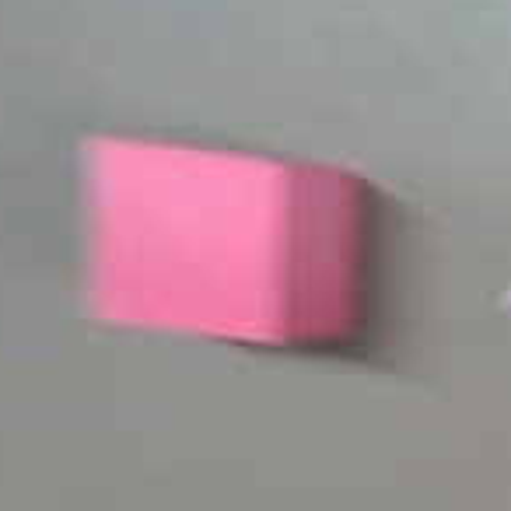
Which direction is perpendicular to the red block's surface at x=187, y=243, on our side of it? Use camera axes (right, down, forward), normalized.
[-0.42, 0.02, -0.91]

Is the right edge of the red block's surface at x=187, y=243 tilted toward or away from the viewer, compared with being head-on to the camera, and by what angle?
toward by 27 degrees

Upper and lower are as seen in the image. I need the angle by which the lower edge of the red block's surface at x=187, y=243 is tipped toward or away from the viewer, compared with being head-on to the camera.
away by 1 degree

